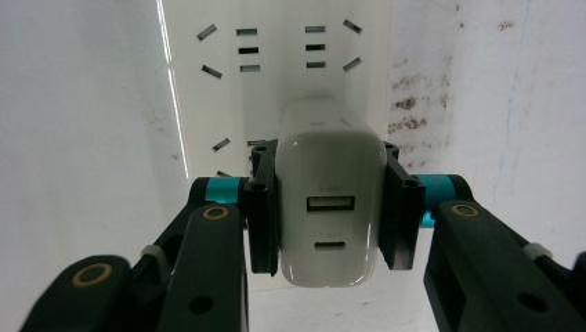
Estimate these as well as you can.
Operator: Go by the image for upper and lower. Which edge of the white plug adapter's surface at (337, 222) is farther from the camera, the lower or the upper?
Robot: lower
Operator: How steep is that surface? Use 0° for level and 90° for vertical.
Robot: 6°
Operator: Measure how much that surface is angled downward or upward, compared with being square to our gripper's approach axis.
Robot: down by 2°
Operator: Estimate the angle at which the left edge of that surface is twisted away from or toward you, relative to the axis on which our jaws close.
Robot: 0°
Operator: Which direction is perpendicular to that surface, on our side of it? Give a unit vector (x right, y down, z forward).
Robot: (0.01, 0.34, -0.94)
